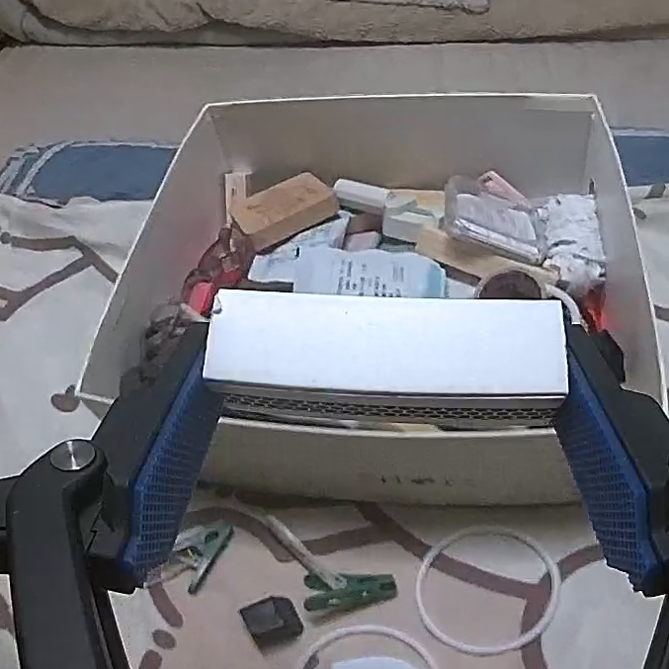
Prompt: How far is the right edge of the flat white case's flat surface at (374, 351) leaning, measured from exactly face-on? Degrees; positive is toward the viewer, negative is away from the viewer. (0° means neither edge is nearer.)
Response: 0

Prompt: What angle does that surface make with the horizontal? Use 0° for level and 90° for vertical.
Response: 11 degrees

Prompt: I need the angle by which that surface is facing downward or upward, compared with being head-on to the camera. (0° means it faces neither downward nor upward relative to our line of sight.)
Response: up by 25 degrees

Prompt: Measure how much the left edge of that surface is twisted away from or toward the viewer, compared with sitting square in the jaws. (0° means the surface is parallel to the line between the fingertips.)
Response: toward by 1 degree

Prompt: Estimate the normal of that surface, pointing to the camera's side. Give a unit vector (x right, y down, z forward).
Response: (-0.05, -0.45, -0.89)

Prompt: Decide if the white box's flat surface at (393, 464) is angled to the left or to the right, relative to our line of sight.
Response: left

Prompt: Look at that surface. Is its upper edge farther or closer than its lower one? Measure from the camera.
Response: closer

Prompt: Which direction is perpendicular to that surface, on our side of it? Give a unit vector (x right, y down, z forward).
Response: (-0.14, 0.84, -0.53)

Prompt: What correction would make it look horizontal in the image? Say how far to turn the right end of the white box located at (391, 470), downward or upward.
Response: turn it up by 3 degrees

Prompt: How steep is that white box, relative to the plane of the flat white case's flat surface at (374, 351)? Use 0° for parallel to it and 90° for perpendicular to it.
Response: 7 degrees

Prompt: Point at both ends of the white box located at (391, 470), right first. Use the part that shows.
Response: (578, 469) and (205, 452)

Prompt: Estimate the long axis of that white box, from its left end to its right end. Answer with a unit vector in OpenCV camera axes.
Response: (0.98, 0.03, -0.21)

